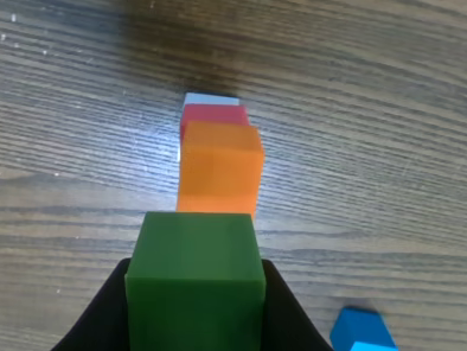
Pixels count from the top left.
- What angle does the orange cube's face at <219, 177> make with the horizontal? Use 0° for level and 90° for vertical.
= 3 deg
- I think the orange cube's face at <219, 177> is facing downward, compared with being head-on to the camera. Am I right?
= Yes
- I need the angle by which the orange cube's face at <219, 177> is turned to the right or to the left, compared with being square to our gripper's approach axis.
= 2 deg left
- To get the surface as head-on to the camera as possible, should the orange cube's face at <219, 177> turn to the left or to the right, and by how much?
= Turn it 1 deg left
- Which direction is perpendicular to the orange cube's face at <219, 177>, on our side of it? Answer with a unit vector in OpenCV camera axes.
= [0.05, 0.38, -0.92]
